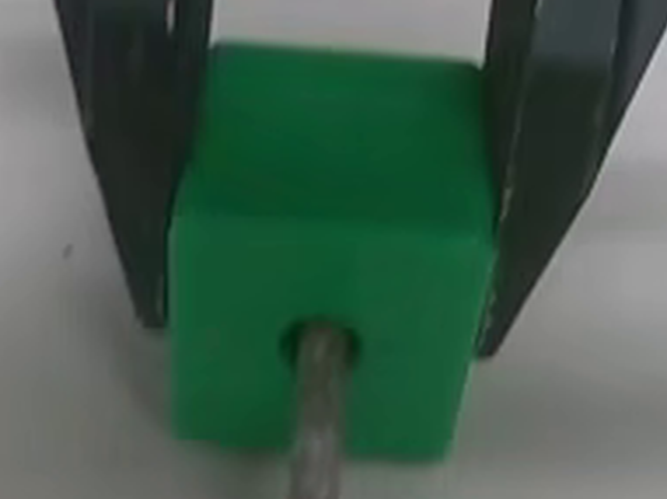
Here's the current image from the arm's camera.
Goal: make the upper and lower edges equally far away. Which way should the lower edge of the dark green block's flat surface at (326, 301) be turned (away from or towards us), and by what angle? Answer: turn it 40° towards us
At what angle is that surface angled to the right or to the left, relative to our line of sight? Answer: 5° to the left
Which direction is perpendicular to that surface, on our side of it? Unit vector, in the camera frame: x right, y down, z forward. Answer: x=-0.06, y=0.61, z=-0.79
